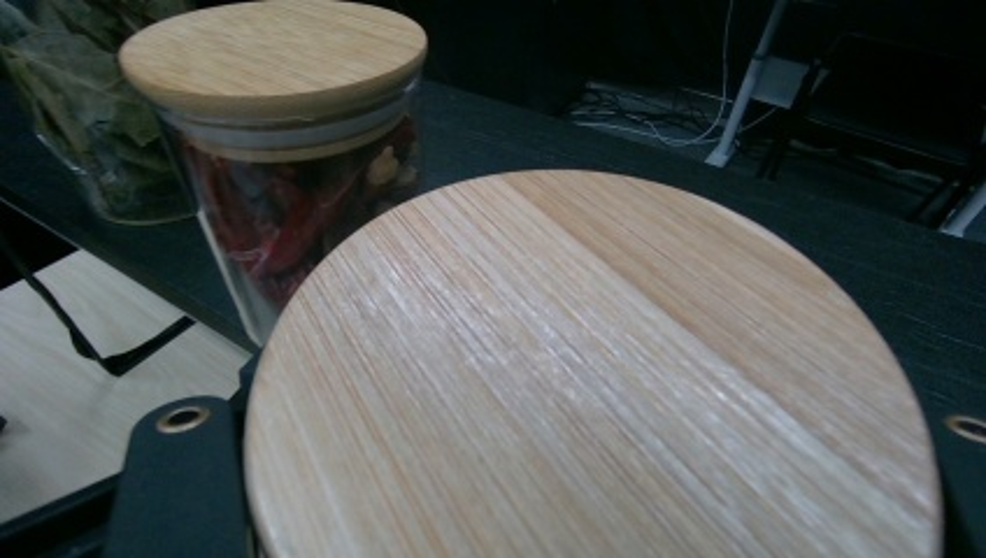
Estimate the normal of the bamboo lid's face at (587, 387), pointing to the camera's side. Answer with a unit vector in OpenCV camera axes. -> x=-0.04, y=-0.68, z=-0.74
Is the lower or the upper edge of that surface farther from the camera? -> Upper.
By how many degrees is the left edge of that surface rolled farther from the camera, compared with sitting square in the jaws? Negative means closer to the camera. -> 3
